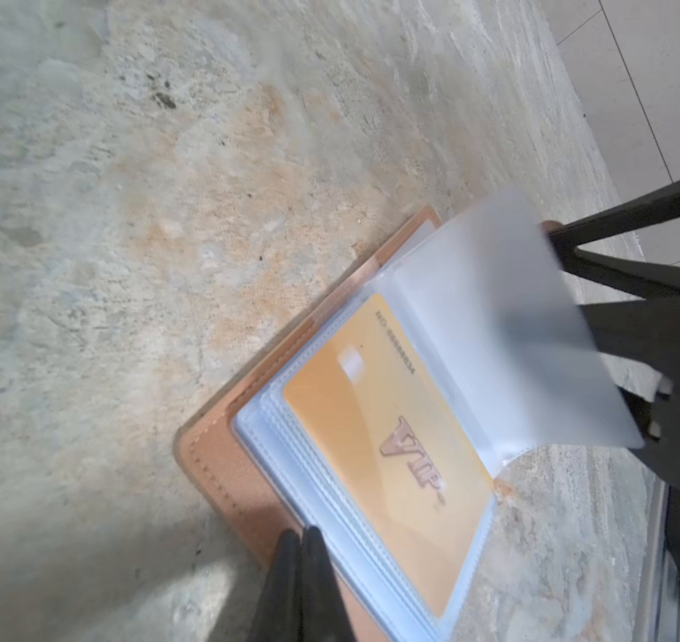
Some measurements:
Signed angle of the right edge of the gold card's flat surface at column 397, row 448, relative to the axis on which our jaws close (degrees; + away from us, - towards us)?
31
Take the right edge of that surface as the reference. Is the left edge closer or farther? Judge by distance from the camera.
Closer.
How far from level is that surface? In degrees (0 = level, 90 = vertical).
3°.
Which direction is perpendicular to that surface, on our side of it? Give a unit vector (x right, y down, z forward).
x=0.62, y=-0.26, z=-0.74
